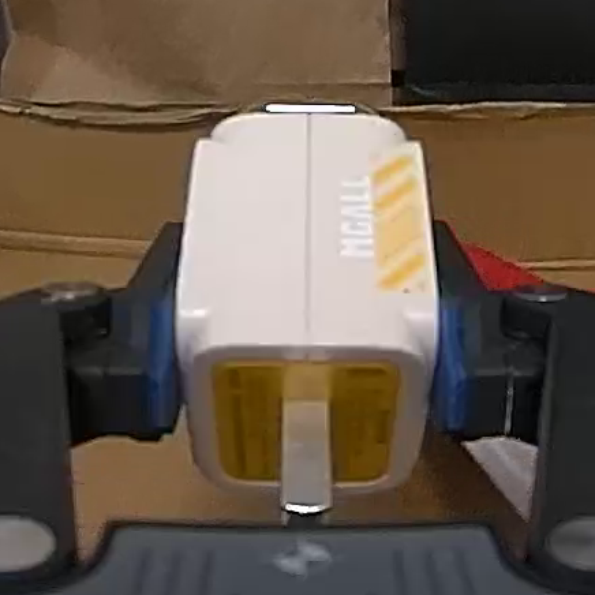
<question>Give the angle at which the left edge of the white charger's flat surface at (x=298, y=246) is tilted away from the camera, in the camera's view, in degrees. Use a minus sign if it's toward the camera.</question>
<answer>-2</answer>
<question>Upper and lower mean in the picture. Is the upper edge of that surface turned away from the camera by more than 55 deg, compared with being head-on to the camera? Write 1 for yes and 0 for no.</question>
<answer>0</answer>
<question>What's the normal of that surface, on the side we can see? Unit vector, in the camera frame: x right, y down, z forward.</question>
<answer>[0.03, -0.59, -0.81]</answer>
